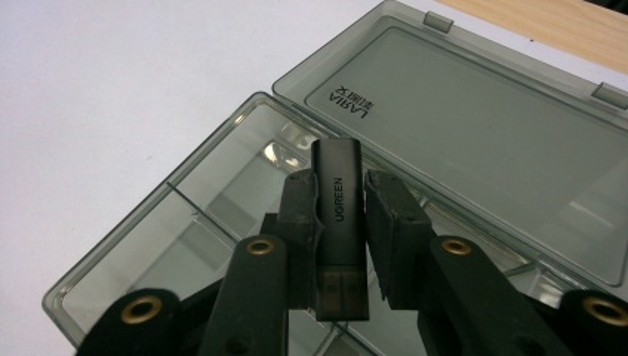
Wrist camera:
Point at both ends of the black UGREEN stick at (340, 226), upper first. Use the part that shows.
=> (339, 138) and (341, 321)
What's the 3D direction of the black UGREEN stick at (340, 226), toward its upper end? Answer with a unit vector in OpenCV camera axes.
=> x=0.02, y=-0.90, z=0.43
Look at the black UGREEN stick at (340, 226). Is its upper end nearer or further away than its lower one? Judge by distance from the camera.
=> further away
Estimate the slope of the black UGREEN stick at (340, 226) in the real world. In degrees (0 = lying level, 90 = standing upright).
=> 1°
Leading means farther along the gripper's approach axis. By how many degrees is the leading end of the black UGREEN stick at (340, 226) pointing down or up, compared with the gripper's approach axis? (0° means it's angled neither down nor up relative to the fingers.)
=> 48° up
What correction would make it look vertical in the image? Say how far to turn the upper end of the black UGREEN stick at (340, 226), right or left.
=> turn it 1° right
